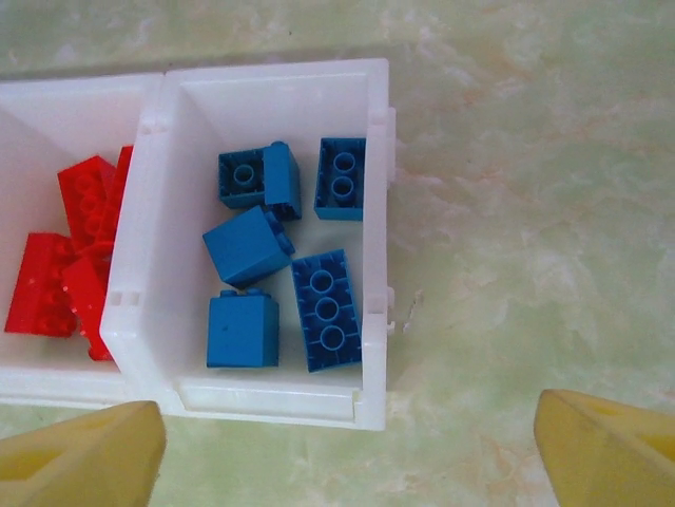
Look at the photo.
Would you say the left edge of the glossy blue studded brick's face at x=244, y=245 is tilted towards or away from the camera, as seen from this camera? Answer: away from the camera
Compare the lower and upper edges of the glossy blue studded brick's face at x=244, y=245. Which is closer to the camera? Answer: the lower edge
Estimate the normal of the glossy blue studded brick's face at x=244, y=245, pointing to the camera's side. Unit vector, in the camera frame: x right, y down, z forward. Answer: [-0.13, -0.23, -0.96]
